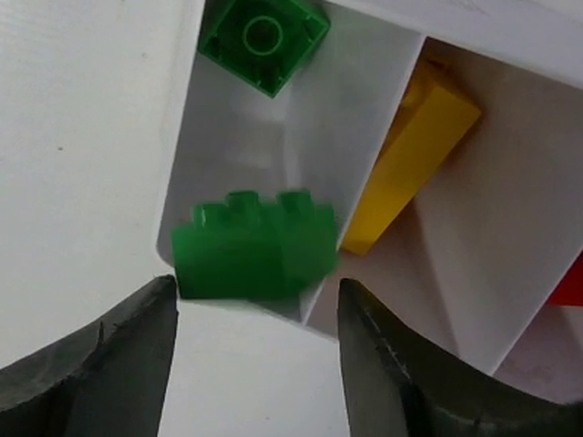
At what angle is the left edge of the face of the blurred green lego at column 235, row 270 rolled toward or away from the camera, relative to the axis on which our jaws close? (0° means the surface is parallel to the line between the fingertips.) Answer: 3° away
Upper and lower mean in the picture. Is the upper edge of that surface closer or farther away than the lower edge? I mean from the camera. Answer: closer
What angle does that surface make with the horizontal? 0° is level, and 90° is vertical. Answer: 26°
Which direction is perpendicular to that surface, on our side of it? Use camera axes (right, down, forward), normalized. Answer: x=-0.05, y=0.24, z=-0.97
